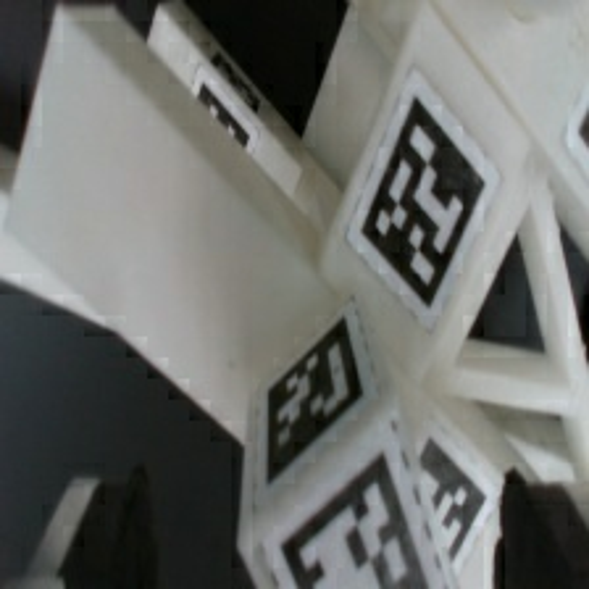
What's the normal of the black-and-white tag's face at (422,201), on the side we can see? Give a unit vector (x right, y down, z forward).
[0.04, 0.35, -0.94]
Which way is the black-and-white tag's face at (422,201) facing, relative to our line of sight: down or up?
Down
